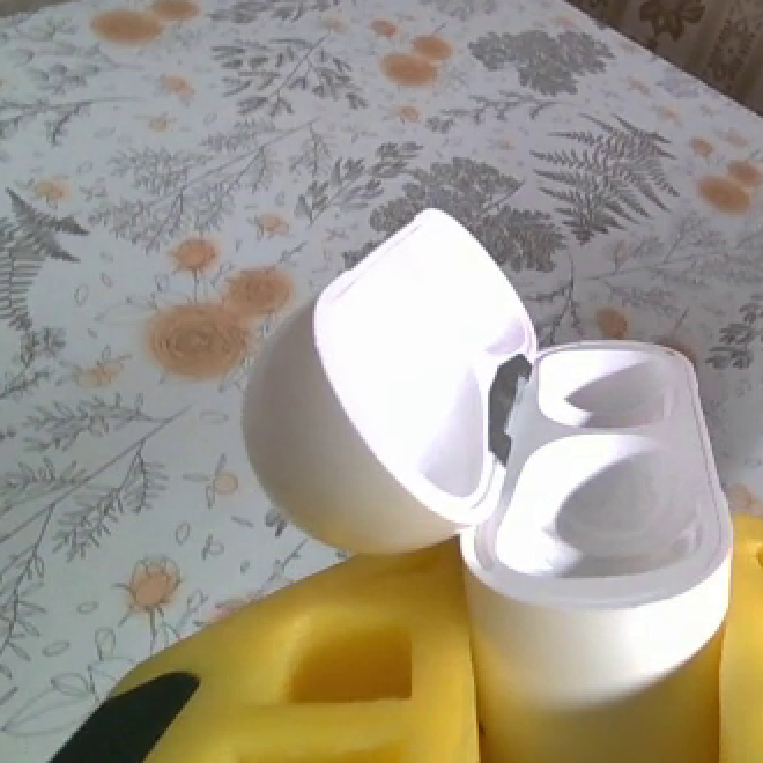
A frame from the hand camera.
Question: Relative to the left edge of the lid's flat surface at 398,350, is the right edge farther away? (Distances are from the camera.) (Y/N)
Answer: Y

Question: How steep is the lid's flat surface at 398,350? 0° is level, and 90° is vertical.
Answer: 40 degrees

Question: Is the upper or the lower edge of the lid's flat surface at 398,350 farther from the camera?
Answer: Upper

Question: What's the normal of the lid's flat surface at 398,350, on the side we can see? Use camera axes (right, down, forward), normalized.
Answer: [0.73, -0.52, -0.44]

